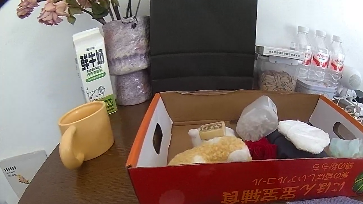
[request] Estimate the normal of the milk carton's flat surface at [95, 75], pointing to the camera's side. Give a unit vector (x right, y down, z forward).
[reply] [0.55, 0.22, -0.81]
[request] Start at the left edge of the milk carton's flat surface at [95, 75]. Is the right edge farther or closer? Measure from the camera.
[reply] Farther
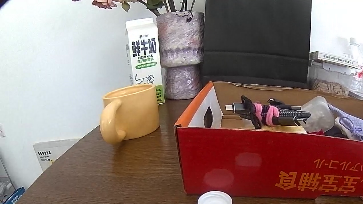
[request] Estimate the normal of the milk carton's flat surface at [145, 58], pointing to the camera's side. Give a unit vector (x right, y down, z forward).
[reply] [0.36, 0.18, -0.92]
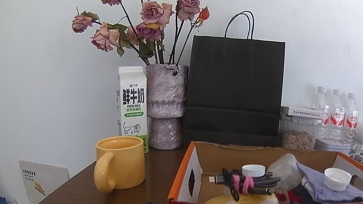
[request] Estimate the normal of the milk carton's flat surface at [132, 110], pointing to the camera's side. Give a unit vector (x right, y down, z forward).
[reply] [0.44, 0.06, -0.90]
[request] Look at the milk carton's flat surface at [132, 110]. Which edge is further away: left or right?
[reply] The right edge
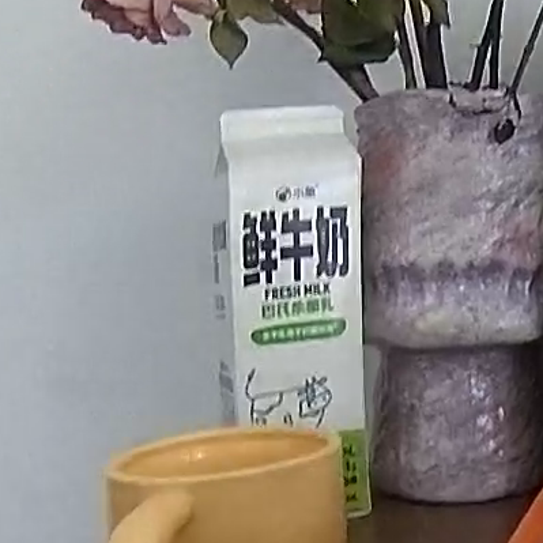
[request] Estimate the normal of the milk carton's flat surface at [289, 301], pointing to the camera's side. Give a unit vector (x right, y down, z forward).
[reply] [0.19, -0.01, -0.98]
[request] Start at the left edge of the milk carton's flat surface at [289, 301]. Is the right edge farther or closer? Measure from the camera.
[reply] Farther
